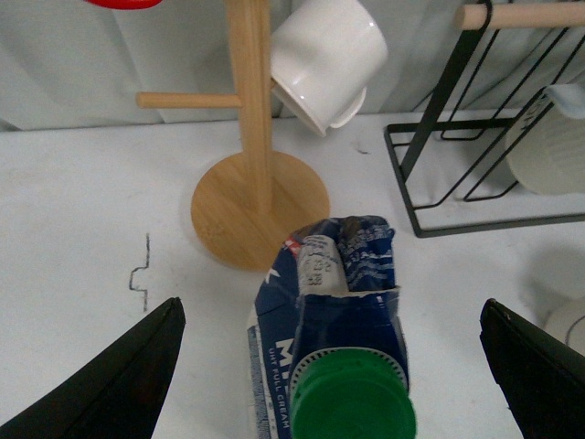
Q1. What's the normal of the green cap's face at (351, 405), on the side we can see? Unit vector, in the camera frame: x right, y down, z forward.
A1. x=-0.07, y=-0.01, z=-1.00

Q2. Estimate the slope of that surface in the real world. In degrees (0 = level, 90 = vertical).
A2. 29 degrees

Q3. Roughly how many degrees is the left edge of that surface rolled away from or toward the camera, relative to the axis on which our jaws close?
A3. 5 degrees away from the camera

